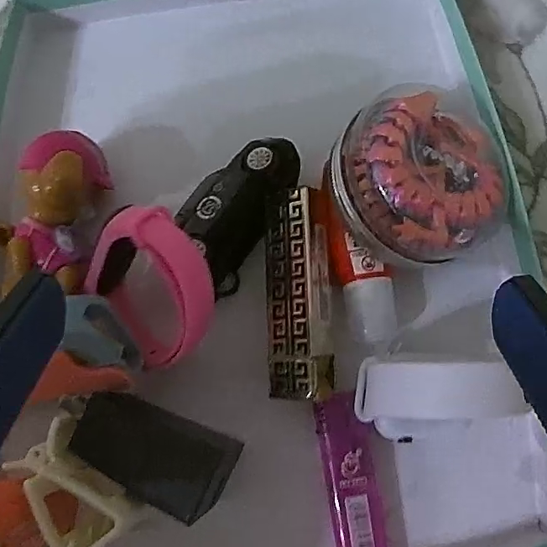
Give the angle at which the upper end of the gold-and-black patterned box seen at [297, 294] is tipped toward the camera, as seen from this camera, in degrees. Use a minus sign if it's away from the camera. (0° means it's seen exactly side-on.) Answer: -4
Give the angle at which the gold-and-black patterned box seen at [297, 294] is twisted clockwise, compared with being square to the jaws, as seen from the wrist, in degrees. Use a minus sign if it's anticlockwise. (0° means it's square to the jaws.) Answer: -2
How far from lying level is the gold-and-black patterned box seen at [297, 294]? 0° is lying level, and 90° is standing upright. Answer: 6 degrees
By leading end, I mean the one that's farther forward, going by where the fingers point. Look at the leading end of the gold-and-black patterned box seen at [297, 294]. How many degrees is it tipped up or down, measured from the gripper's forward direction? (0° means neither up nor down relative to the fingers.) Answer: 52 degrees up
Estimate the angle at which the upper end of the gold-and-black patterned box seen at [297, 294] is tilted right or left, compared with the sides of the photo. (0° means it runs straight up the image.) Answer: 2 degrees left
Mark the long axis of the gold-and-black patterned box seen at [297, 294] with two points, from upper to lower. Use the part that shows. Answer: [294, 186] and [300, 401]
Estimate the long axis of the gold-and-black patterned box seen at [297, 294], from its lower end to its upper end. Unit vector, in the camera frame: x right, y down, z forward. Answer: (-0.02, -0.99, 0.12)
